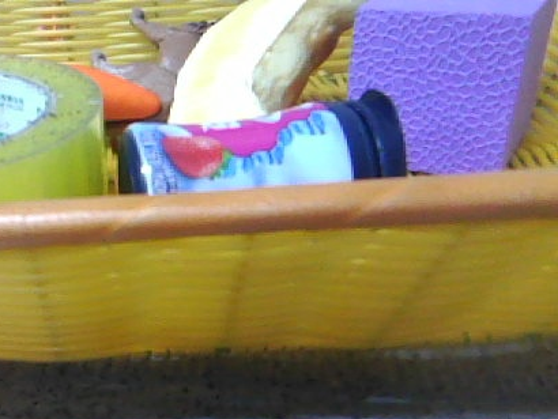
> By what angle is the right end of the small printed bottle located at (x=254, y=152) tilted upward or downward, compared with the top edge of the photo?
upward by 7 deg
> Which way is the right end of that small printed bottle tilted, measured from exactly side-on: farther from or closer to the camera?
farther from the camera
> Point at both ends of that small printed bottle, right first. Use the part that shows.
(x=405, y=133) and (x=118, y=170)
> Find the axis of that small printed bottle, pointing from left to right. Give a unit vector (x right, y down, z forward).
x=0.94, y=-0.11, z=0.33
